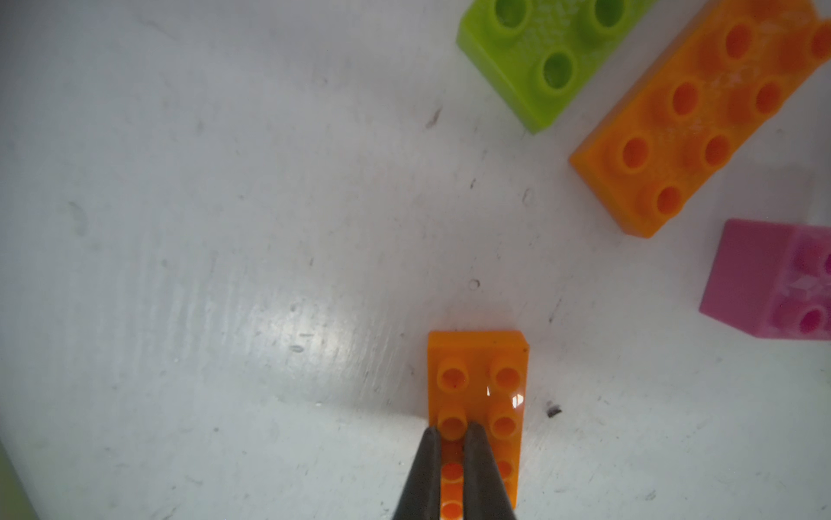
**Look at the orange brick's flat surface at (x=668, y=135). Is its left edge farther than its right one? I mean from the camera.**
Nope

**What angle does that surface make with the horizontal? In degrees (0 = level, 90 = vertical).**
1°

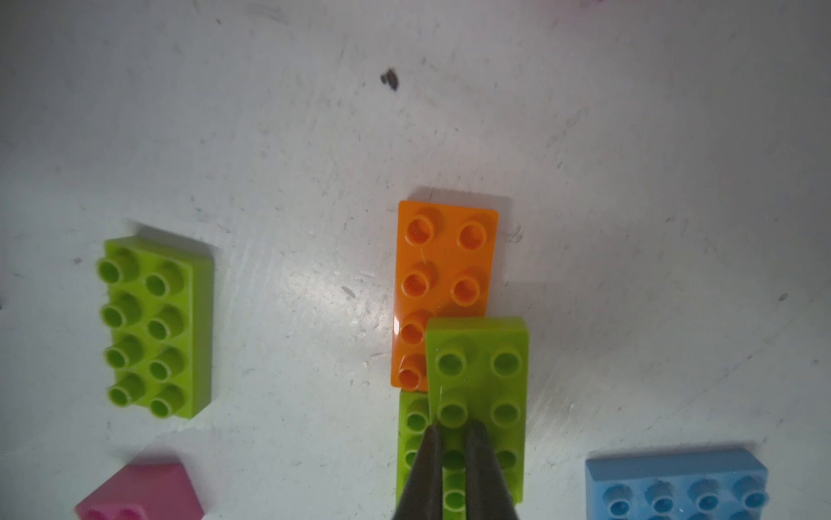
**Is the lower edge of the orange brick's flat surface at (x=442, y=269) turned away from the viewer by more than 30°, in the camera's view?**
Nope

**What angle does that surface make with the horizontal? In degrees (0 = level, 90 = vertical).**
3°

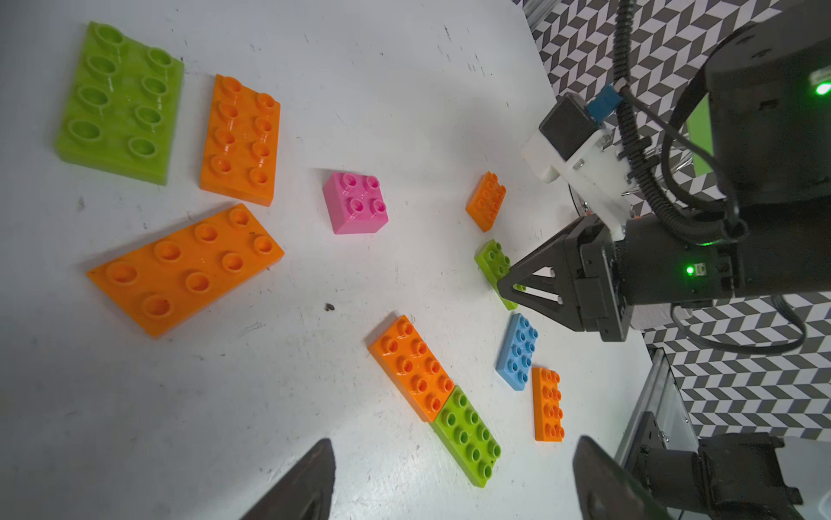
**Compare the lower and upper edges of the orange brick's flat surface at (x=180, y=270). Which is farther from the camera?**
The upper edge

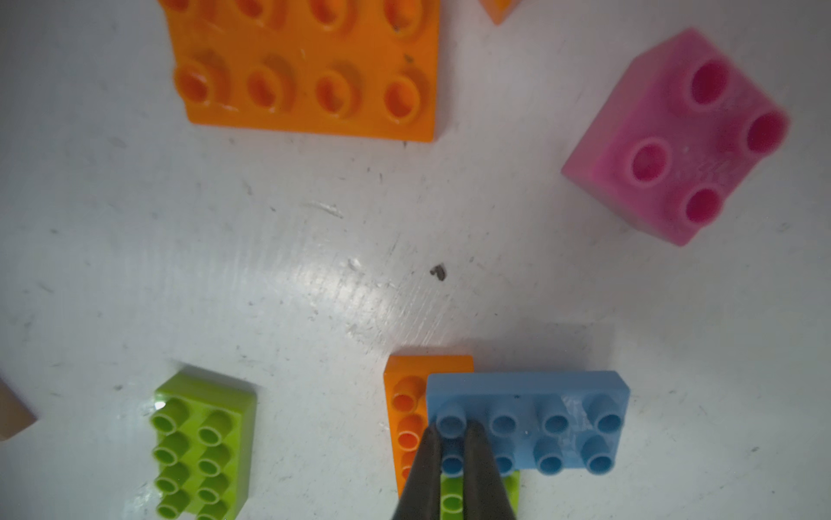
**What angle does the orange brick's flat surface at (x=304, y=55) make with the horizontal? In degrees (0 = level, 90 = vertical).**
5°

